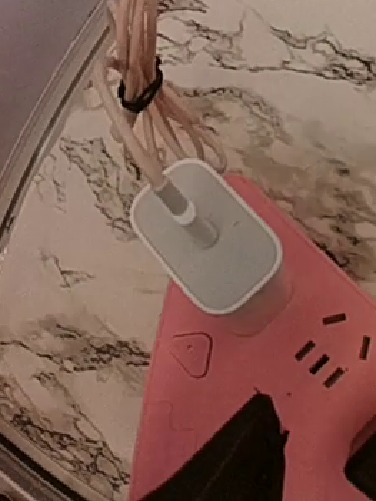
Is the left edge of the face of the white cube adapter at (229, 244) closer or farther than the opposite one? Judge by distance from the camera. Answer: farther
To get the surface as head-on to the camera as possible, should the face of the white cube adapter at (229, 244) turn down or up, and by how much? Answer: turn it down by 16 deg
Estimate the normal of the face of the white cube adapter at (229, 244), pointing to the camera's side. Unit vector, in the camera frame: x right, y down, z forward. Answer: (-0.27, -0.26, -0.93)
